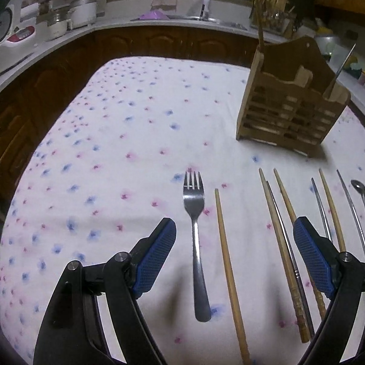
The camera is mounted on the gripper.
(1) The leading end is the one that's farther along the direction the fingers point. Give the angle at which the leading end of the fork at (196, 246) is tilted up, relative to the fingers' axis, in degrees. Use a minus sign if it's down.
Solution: 37
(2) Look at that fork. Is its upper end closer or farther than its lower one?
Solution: farther
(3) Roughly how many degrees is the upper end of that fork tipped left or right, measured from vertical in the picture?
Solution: 4° left
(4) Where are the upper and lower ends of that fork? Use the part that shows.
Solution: (193, 169) and (203, 322)
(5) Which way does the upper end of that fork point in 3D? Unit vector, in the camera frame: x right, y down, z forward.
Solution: [0.03, -0.83, 0.56]
